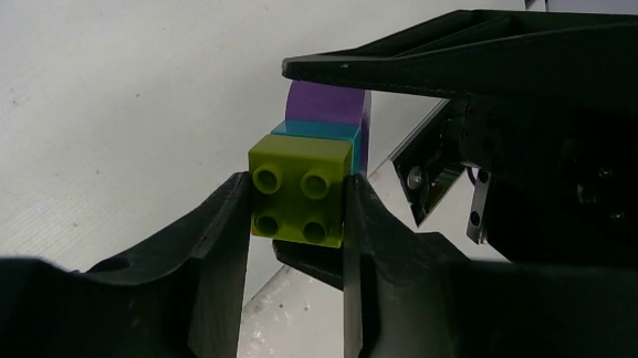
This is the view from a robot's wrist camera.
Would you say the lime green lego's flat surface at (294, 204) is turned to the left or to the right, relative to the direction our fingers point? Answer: Left
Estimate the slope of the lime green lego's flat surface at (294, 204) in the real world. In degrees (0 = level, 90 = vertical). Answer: 50 degrees
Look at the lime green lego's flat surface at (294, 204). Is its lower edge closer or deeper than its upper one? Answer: Deeper
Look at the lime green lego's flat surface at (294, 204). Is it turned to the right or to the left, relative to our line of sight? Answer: Left
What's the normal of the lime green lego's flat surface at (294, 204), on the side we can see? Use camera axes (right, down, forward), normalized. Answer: (-0.17, 0.34, -0.92)
